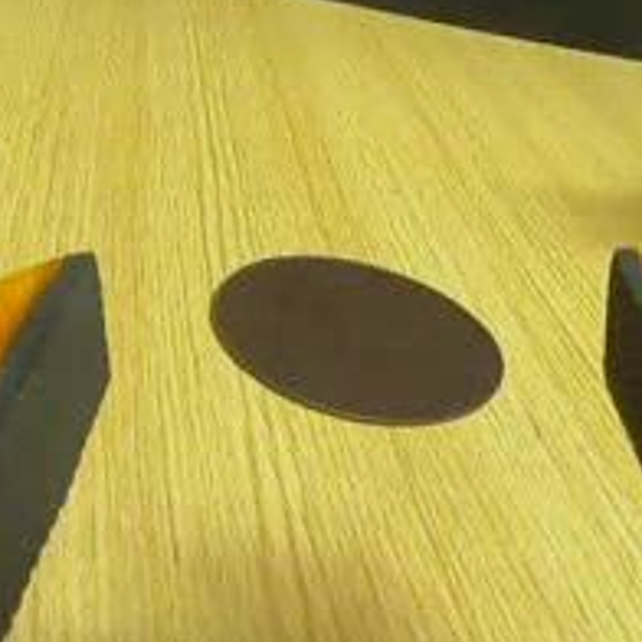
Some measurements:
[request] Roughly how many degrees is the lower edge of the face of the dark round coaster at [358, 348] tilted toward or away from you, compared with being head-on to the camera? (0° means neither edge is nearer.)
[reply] 48° toward
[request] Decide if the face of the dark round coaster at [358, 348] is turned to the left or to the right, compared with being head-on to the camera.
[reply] right
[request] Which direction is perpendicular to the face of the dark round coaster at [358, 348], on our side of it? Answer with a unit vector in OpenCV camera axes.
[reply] [0.29, -0.72, -0.62]
